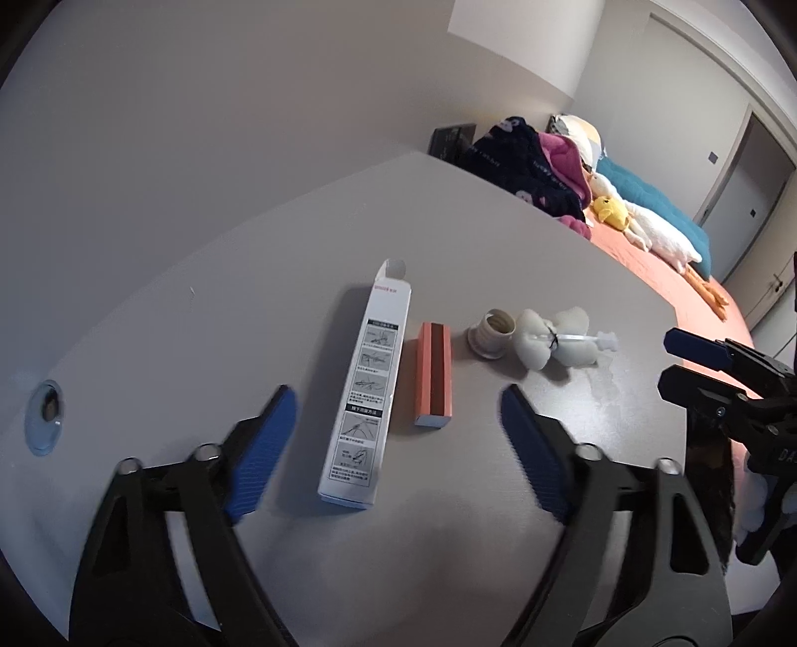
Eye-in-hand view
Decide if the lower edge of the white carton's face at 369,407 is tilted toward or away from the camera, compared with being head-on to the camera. toward
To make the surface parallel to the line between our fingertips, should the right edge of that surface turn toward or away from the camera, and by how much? turn it 8 degrees toward the camera
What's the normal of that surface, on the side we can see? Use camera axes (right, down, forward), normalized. (0.16, -0.62, -0.77)
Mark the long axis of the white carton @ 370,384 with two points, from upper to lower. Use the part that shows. 396,261 and 346,506
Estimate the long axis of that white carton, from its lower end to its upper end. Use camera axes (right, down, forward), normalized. (0.13, -0.76, 0.63)
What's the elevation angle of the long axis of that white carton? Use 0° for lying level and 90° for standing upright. 0 degrees
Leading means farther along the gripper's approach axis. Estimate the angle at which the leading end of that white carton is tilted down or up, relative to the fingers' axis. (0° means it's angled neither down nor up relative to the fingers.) 34 degrees up
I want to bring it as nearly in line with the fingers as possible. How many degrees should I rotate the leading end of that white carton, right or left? turn it 9 degrees left
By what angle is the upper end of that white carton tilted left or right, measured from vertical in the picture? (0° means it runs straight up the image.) 11 degrees right
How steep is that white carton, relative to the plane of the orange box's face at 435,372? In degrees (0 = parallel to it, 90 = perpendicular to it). 1 degree
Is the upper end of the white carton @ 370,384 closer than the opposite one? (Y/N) N
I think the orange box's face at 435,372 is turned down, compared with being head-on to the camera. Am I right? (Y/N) N
